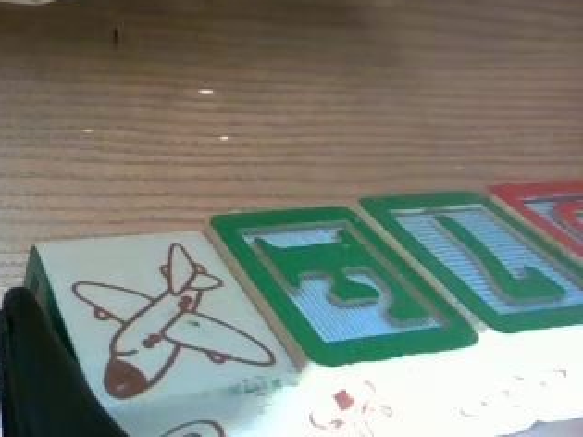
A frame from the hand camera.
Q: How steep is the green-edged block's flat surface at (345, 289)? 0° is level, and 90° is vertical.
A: 58°.
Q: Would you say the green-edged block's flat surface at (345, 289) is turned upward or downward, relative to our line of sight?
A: Up.
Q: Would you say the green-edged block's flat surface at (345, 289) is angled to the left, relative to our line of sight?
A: No.
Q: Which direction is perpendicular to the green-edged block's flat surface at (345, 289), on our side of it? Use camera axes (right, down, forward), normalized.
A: [0.34, -0.70, -0.63]
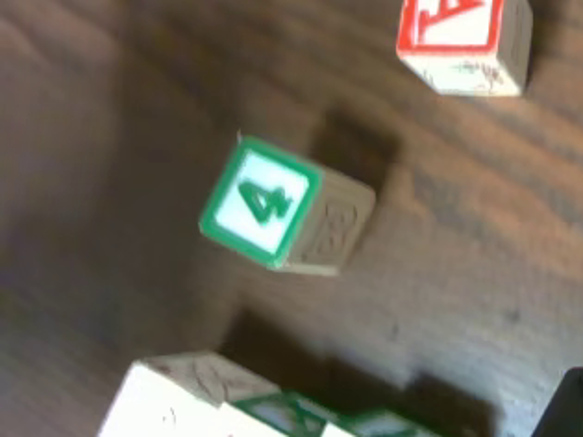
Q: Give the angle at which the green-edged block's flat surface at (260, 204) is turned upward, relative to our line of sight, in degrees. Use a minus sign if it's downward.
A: 13
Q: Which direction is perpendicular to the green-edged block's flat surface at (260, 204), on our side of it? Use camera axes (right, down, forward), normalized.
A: [-0.58, -0.16, -0.80]
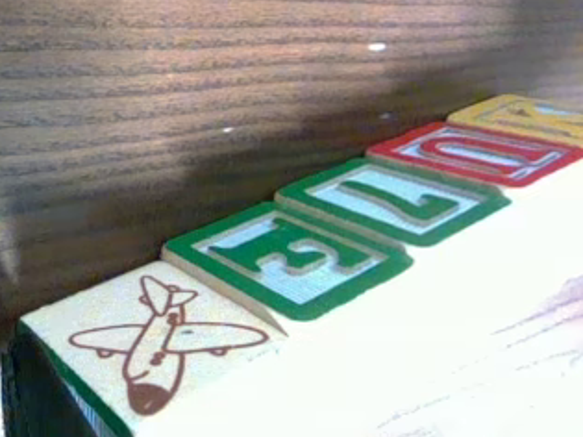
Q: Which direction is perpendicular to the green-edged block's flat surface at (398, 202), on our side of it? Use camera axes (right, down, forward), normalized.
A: [0.07, -0.89, -0.45]
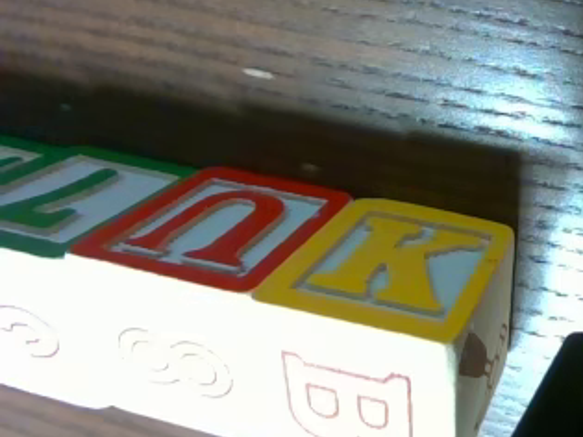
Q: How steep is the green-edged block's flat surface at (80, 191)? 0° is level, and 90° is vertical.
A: 89°.
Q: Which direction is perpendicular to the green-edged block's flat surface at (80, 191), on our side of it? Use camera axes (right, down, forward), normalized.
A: [-0.14, -0.85, -0.50]
